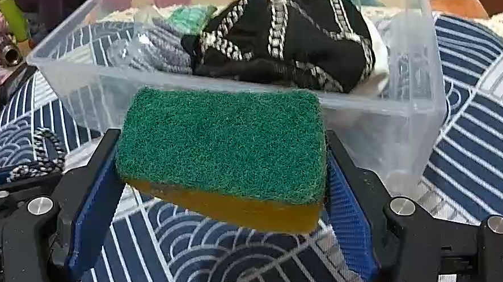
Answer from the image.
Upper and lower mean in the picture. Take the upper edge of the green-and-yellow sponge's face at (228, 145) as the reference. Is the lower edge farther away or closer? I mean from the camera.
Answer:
Closer
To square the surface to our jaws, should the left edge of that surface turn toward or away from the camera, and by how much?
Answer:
Turn it toward the camera by 7 degrees
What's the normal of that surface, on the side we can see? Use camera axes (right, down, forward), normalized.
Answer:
x=-0.04, y=-0.42, z=-0.91
